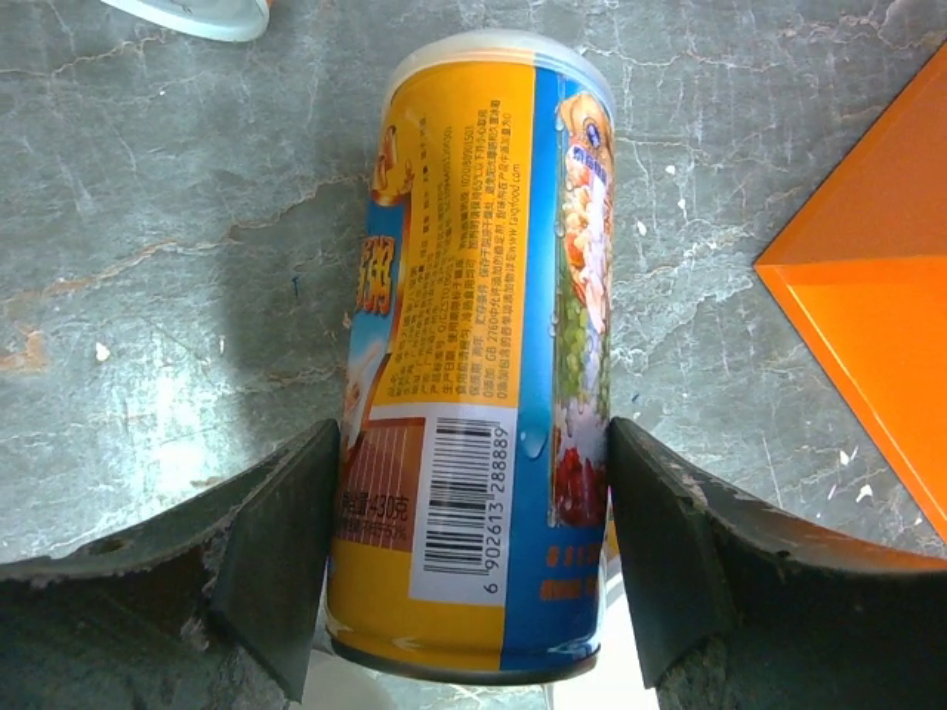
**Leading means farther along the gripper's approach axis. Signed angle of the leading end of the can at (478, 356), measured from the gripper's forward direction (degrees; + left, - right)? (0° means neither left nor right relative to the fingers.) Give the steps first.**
Ends: upper (493, 31); lower (462, 683)
Axis, lower to upper (right, down, forward): x=0.05, y=-0.98, z=0.21
Fingers: x=0.00, y=-0.77, z=0.64
Result: -3

